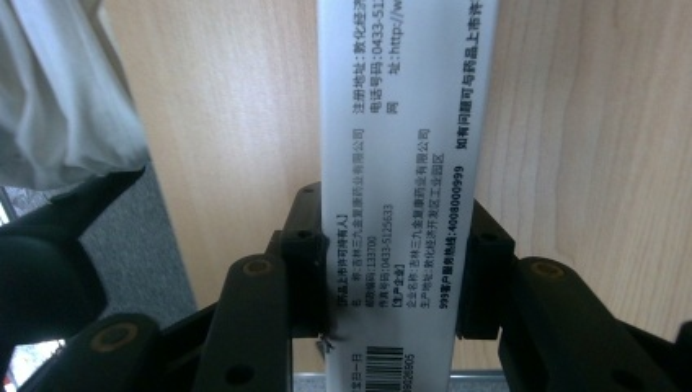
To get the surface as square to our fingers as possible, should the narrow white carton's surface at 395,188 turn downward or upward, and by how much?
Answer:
turn it up by 1 deg
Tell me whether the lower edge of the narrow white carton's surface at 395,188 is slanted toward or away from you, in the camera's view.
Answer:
away
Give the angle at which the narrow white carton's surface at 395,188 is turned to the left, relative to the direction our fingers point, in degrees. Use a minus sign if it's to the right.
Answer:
3
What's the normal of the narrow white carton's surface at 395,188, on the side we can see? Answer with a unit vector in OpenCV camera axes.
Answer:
[-0.05, 0.32, -0.95]
